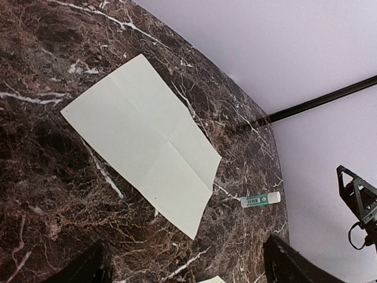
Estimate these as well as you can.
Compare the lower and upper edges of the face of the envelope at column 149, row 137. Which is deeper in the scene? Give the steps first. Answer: Normal (right, down, forward): (0.75, -0.30, -0.59)
Result: Upper
